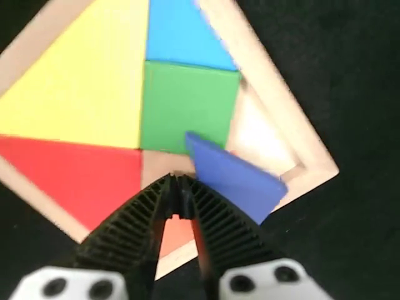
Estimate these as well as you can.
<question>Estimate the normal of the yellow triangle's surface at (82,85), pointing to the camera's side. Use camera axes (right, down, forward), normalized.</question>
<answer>x=0.01, y=0.43, z=-0.90</answer>
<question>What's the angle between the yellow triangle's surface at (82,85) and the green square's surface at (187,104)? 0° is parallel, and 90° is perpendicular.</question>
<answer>1 degree</answer>
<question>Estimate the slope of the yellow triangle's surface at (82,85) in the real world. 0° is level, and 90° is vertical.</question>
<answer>1 degree</answer>
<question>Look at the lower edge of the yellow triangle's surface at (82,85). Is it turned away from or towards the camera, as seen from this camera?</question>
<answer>away from the camera</answer>
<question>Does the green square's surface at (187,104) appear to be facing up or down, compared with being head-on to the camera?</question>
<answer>down</answer>
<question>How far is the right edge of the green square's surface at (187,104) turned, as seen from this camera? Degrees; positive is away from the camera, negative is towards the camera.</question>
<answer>-3</answer>
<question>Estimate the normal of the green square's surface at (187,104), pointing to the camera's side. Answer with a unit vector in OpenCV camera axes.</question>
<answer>x=0.00, y=0.42, z=-0.91</answer>
